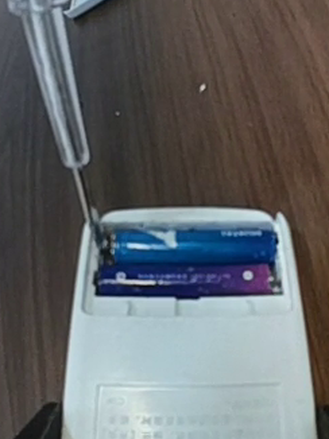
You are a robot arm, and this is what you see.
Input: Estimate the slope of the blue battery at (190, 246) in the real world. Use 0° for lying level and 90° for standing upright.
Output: 31°
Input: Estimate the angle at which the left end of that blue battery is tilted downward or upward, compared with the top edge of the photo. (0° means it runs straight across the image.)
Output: 0°
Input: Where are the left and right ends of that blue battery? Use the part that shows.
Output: (105, 246) and (275, 246)
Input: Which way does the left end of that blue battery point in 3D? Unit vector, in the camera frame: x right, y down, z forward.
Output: (-1.00, -0.01, 0.04)
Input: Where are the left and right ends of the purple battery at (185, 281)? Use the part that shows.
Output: (96, 281) and (275, 279)
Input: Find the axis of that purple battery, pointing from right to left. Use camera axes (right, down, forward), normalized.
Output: (-1.00, 0.01, 0.03)
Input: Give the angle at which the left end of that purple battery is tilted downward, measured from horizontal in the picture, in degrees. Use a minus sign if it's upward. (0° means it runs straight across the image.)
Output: 0
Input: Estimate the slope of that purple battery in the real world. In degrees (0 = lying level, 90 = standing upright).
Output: 32°
